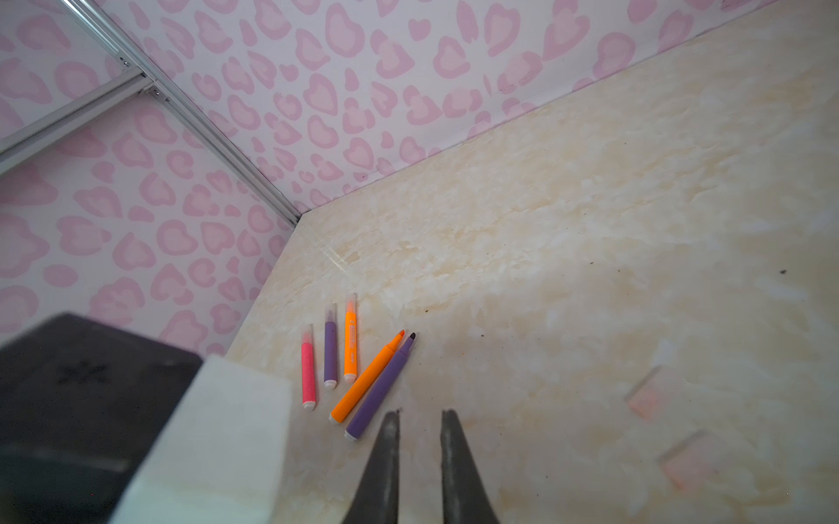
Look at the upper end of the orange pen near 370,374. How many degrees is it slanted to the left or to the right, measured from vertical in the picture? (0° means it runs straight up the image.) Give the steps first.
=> Ends: upper 404,331; lower 332,422
Result: 38 deg to the right
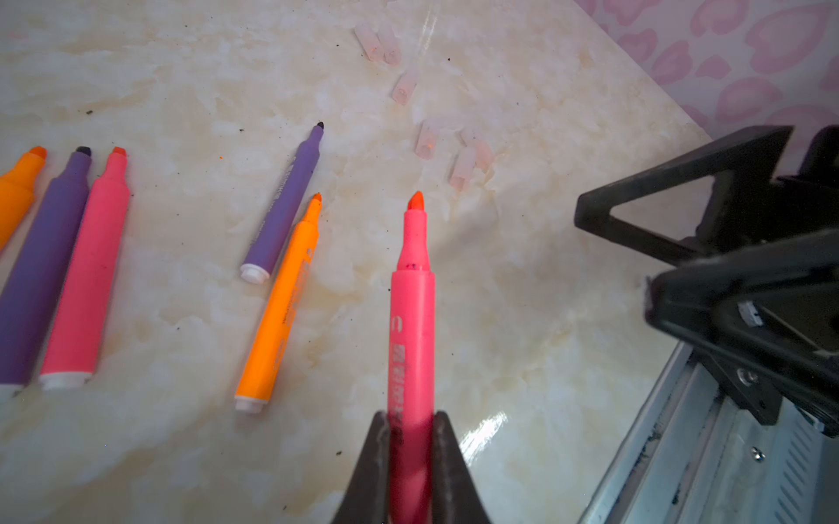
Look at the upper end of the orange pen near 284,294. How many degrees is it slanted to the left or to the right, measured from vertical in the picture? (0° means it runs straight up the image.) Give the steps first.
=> Ends: upper 318,193; lower 246,412
Result: 18 deg to the right
